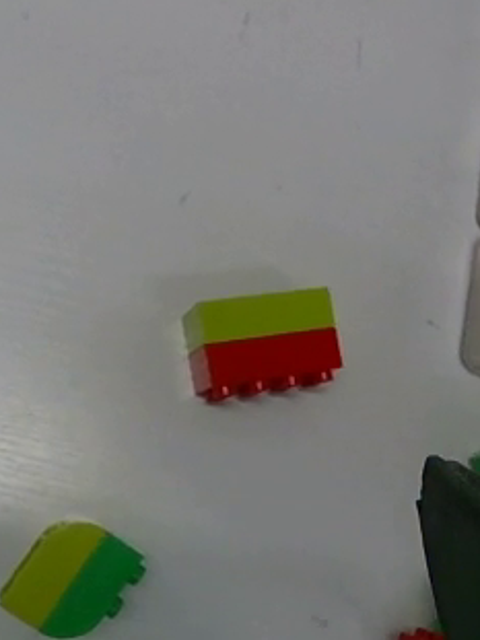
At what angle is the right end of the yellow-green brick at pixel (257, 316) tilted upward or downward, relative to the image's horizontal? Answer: up by 8 degrees
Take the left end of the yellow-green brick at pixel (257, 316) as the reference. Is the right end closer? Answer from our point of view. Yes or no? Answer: no
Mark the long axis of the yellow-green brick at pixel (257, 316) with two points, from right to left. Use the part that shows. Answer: (332, 305) and (183, 326)
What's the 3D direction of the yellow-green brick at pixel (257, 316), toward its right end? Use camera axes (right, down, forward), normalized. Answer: (0.94, -0.13, 0.31)
